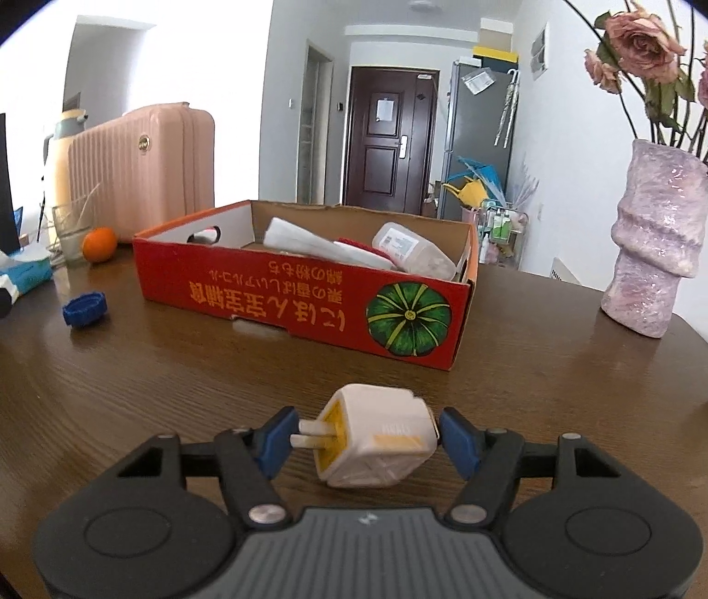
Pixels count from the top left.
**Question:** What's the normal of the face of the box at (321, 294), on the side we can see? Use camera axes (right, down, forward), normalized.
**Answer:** x=-0.32, y=0.44, z=-0.84

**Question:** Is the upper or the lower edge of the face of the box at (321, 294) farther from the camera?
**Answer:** the lower edge

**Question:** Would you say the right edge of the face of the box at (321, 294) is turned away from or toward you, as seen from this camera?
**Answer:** toward me

